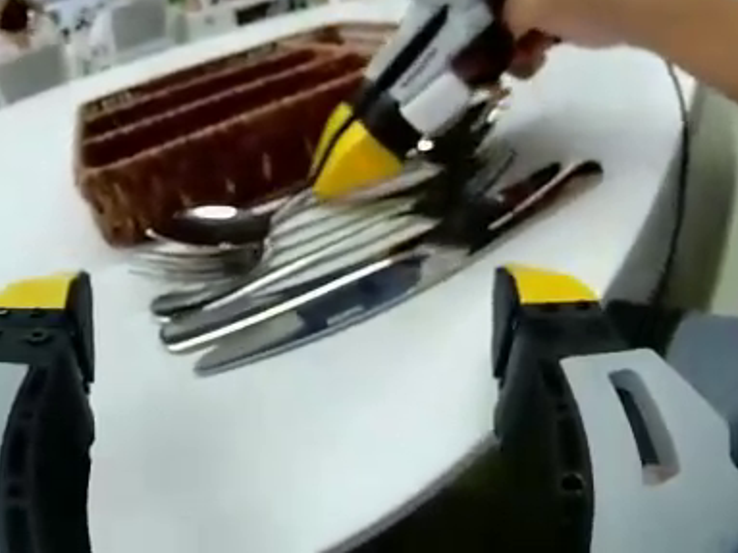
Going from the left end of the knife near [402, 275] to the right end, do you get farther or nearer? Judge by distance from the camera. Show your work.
Ends: right [596, 159]; left [189, 353]
Axis, left to right (right, down, forward): x=0.89, y=-0.38, z=0.25
Result: Farther

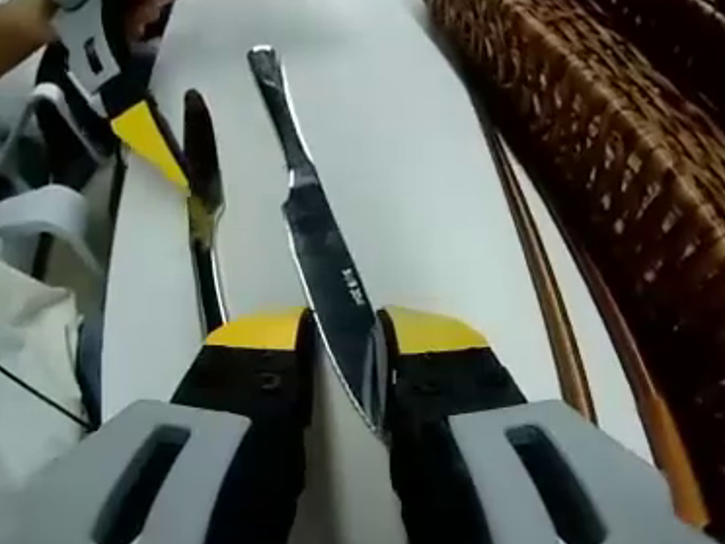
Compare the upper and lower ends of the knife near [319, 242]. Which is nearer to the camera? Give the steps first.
Ends: upper [262, 45]; lower [384, 432]
Axis, lower to upper (right, down, forward): x=-0.31, y=-0.82, z=0.48
Result: The lower end

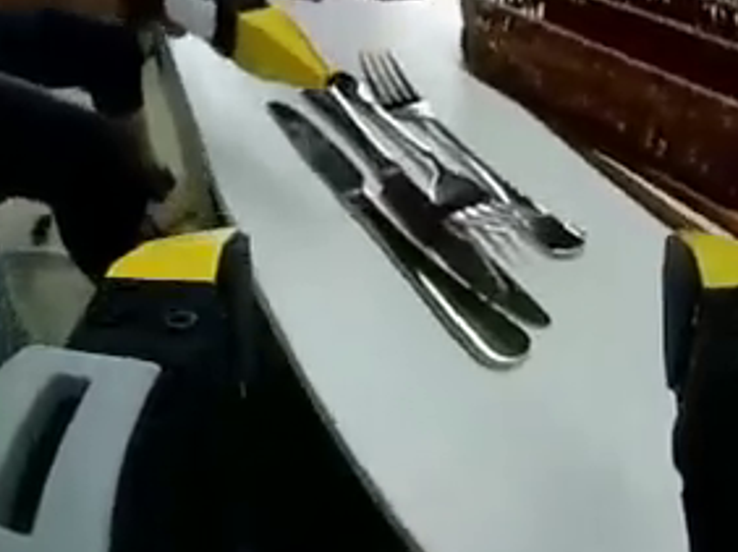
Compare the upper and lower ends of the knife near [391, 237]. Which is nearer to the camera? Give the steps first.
Ends: upper [276, 98]; lower [516, 365]
Axis, lower to upper (right, down, forward): x=-0.45, y=-0.61, z=0.65
Result: The lower end

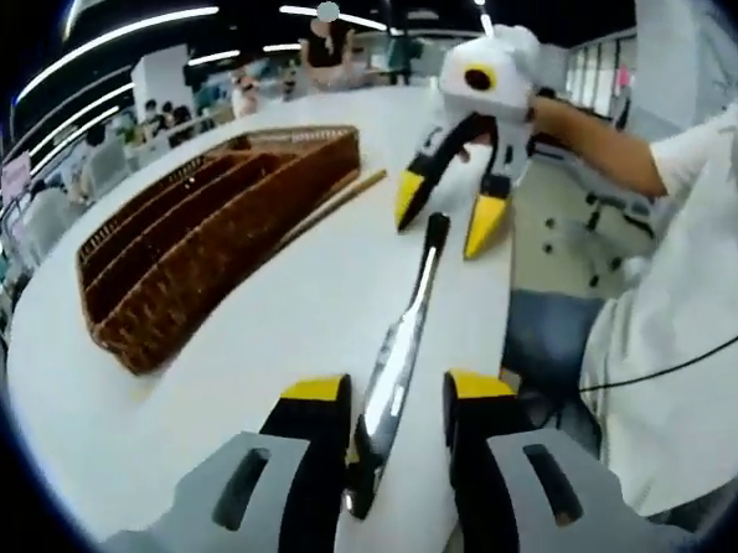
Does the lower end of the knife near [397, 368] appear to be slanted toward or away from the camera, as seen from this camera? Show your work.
Ends: lower [344, 514]; upper [441, 213]
Axis, upper to lower (right, down, forward): x=-0.34, y=0.69, z=-0.64
Result: Toward the camera

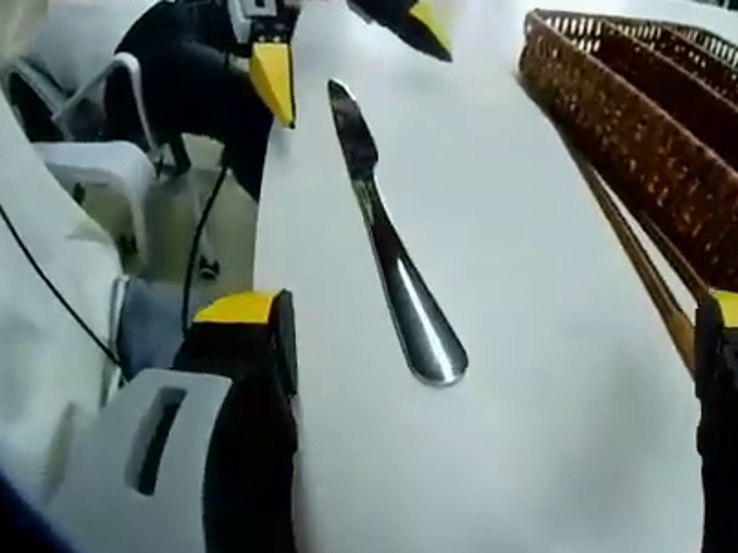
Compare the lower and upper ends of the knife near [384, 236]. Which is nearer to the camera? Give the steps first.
Ends: upper [337, 79]; lower [447, 386]
Axis, lower to upper (right, down, forward): x=-0.23, y=-0.78, z=0.59
Result: The lower end

